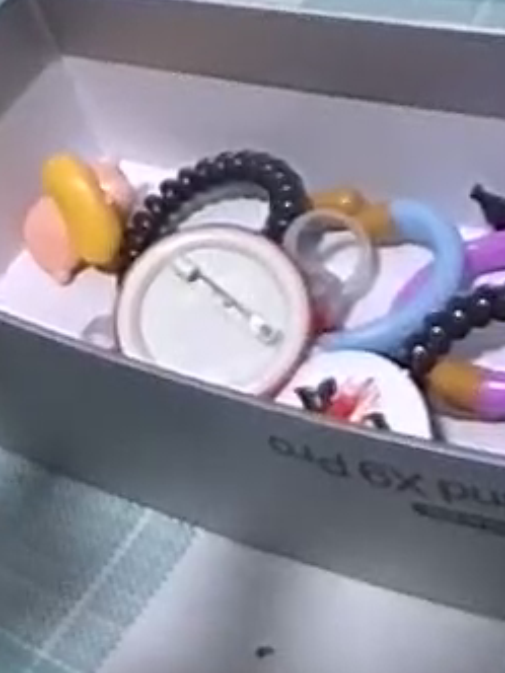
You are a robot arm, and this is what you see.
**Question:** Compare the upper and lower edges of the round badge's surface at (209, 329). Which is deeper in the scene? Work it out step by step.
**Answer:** Normal (right, down, forward): x=-0.22, y=-0.21, z=-0.95
Result: the upper edge

